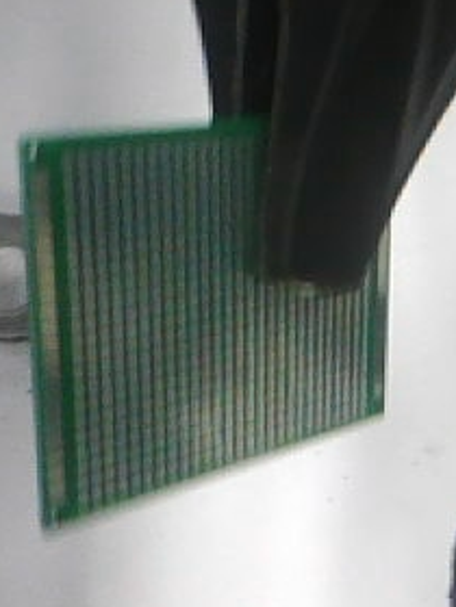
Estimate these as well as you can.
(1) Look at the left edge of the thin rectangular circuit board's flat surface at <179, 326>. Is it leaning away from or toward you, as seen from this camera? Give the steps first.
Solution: Normal (right, down, forward): (0.67, 0.18, -0.72)
Result: toward me
